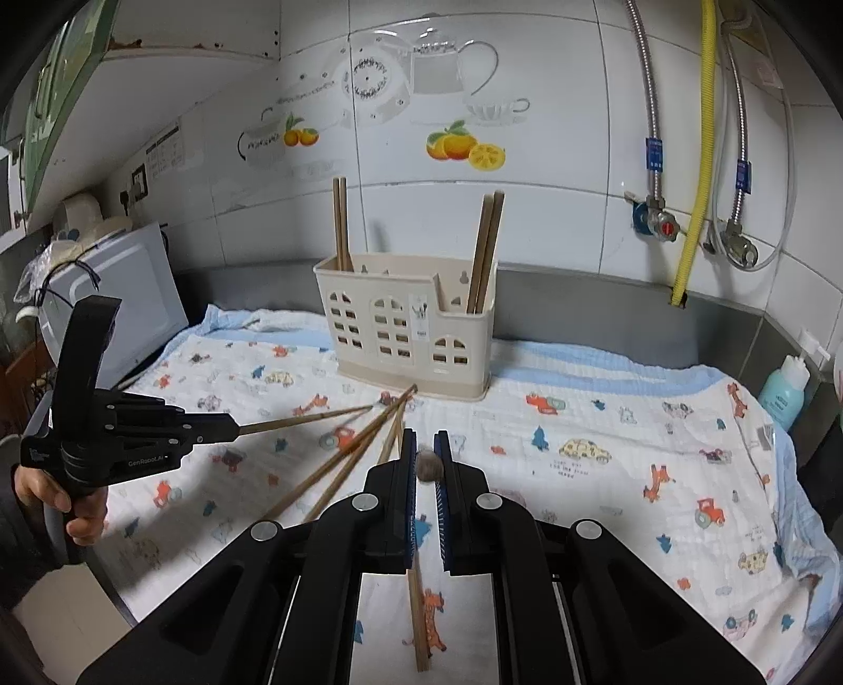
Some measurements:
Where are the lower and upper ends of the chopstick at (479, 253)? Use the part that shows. (469, 313) and (488, 194)
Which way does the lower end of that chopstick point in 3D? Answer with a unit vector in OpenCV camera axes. x=0.02, y=0.47, z=0.88
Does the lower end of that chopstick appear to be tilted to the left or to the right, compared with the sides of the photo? To the left
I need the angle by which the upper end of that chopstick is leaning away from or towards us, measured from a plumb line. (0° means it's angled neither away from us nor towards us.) 30 degrees towards us
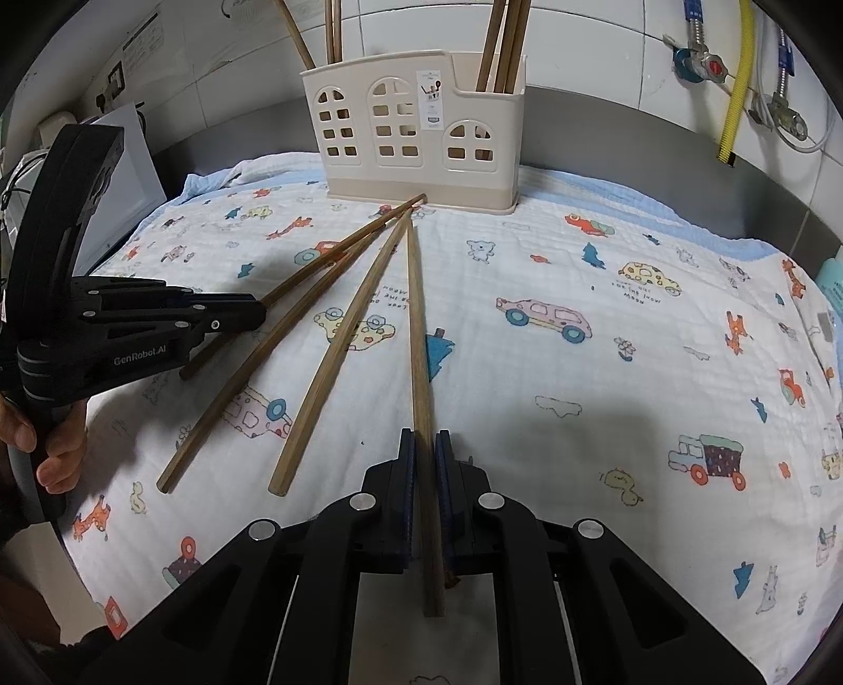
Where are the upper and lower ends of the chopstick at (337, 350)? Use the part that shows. (409, 209) and (277, 495)
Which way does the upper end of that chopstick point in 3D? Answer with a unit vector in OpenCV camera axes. x=0.21, y=-0.74, z=0.63
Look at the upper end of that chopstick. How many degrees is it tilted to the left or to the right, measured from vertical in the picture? 25 degrees to the right
